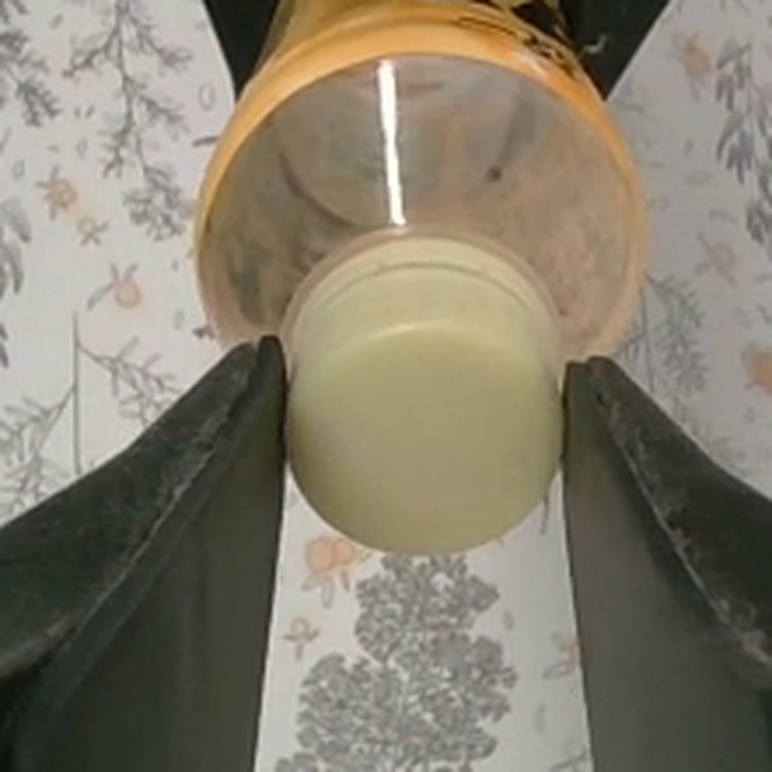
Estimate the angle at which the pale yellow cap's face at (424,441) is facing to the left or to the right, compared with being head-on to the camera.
1 deg right
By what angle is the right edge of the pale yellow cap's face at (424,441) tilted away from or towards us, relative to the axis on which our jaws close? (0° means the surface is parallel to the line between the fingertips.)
2 deg away
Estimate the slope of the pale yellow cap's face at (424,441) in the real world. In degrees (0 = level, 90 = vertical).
47 deg
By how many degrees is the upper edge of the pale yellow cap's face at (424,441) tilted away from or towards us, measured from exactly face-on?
29 deg towards
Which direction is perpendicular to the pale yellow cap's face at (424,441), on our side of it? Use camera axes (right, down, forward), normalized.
x=0.00, y=0.45, z=-0.89
